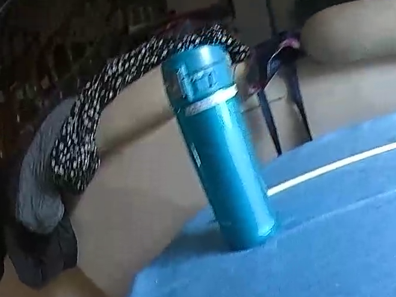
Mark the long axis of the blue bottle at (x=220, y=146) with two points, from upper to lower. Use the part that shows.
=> (x=191, y=47) and (x=257, y=245)
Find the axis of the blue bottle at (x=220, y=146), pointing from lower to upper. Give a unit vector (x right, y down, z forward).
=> x=-0.39, y=-0.89, z=-0.23
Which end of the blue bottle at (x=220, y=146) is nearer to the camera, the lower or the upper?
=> the upper end
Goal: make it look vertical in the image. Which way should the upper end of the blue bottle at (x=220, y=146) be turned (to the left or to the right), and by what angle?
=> turn it 19 degrees to the right
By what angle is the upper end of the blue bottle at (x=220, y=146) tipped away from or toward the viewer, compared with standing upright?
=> 1 degree toward the viewer
